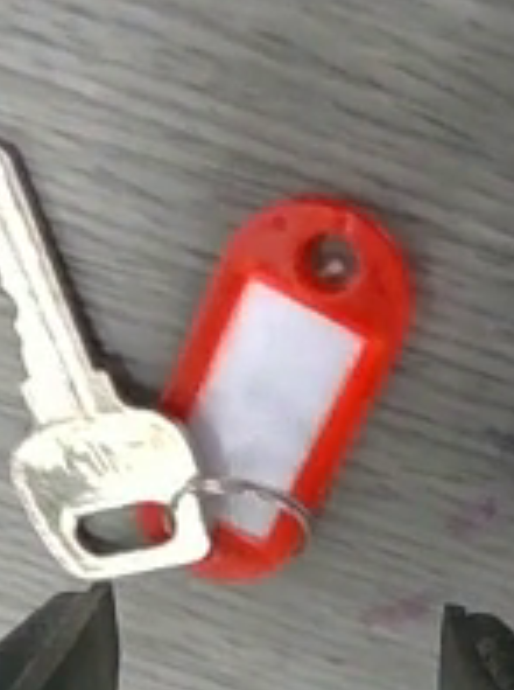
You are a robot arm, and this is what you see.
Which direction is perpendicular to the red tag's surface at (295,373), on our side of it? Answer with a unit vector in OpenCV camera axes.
[-0.26, 0.34, -0.91]
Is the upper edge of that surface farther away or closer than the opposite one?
Closer
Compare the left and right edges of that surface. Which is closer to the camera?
Right
